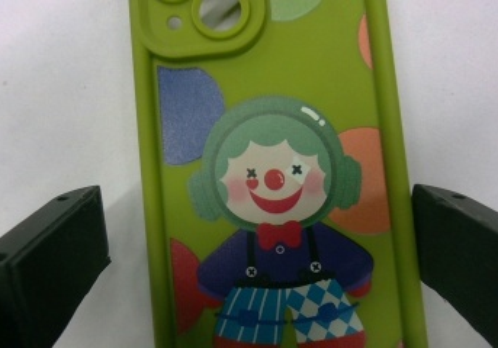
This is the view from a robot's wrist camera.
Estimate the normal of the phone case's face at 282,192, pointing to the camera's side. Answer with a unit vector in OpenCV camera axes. (0.01, -0.05, -1.00)
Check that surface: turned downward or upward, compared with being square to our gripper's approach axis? Up.
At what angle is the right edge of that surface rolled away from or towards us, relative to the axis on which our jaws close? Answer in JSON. {"direction": "towards", "degrees": 3}
